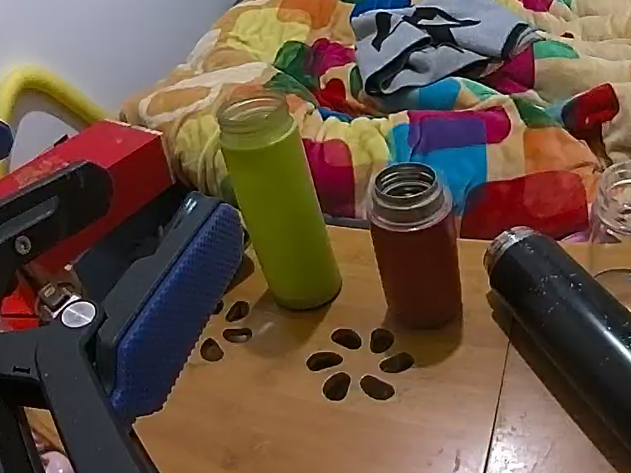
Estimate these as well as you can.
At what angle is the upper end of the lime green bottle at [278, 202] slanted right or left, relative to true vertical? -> Left by 1°.
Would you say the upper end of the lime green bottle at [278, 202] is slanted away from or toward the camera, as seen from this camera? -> Toward.
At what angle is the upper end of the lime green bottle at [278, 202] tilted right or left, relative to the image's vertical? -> Left by 17°.
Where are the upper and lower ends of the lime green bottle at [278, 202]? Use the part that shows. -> [249, 95] and [313, 307]
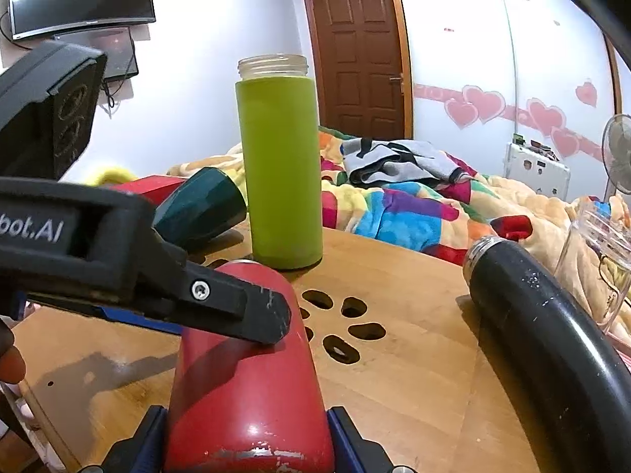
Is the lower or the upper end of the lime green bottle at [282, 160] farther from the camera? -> Lower.
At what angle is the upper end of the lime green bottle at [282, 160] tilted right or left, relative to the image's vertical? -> Left by 4°.
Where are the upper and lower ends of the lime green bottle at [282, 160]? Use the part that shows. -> [272, 54] and [287, 269]
